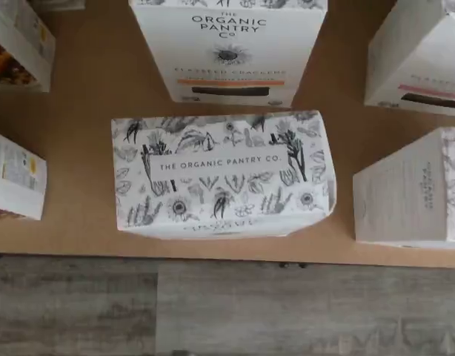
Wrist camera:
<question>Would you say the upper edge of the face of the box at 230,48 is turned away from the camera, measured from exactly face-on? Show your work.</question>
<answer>Normal (right, down, forward): (-0.02, 0.99, -0.17)
Result: No</answer>
